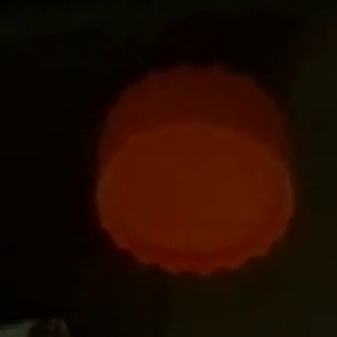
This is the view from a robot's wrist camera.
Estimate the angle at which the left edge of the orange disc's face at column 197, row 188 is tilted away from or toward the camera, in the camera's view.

Away by 5°.

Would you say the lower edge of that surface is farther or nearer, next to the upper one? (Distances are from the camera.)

Farther.

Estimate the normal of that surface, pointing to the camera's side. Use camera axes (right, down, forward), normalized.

(-0.09, 0.47, -0.88)

